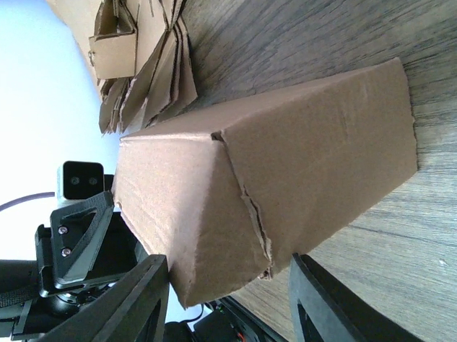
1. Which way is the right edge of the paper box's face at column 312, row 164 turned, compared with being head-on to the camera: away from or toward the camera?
away
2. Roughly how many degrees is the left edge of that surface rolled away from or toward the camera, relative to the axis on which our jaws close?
30° toward
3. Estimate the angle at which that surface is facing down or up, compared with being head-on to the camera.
3° down
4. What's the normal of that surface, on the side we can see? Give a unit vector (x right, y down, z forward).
(0.50, 0.06, -0.86)
